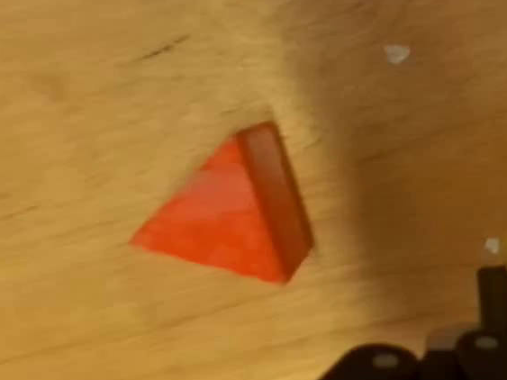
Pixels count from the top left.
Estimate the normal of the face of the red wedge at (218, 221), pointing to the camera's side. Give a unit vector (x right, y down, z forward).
x=-0.29, y=0.15, z=-0.95

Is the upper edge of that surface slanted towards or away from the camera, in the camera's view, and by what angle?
Towards the camera by 12 deg

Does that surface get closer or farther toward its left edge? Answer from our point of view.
Farther

